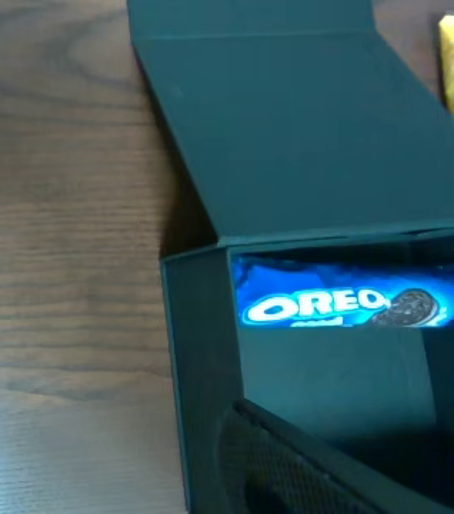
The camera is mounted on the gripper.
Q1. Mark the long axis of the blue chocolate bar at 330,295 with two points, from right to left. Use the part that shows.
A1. 453,297 and 233,294

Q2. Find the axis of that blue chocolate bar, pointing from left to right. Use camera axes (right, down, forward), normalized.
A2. x=0.88, y=0.02, z=0.48

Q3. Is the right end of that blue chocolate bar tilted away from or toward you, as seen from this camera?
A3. away from me

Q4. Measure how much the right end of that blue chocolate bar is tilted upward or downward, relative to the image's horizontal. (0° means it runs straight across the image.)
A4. downward by 1°

